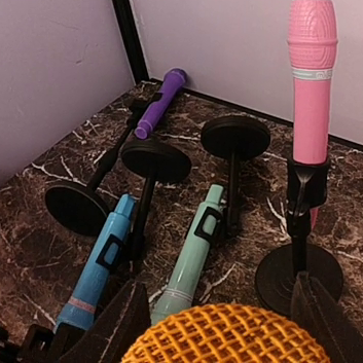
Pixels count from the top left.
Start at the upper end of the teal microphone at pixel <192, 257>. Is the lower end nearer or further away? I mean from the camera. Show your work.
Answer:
Ends: lower <163, 329>; upper <219, 185>
Axis, upper to lower (right, down, forward): (-0.37, 0.80, -0.48)
Result: nearer
